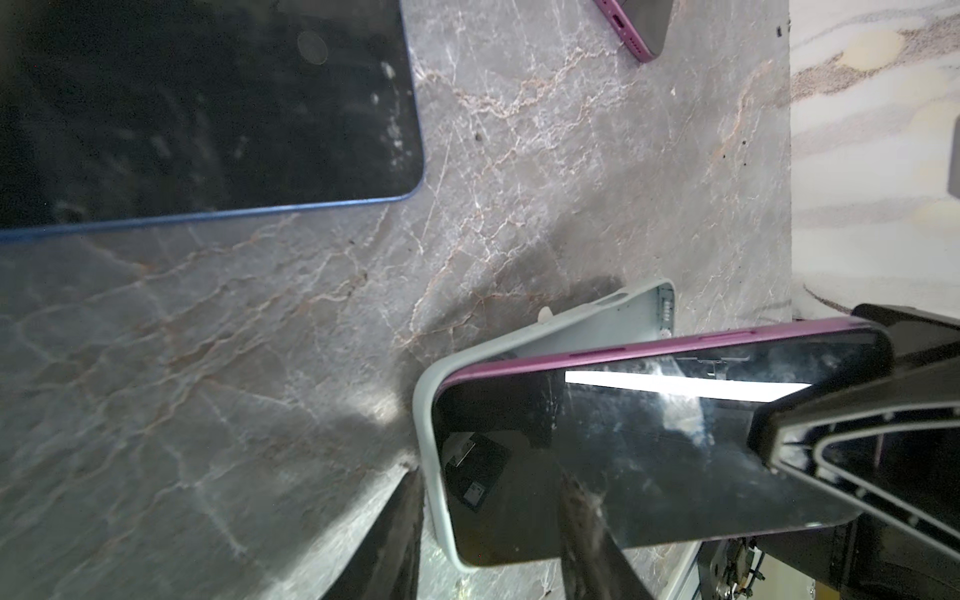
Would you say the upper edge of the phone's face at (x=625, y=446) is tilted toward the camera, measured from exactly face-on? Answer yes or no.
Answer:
Yes.
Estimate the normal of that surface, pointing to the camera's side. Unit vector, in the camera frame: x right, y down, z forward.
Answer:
[-0.01, 0.20, -0.98]
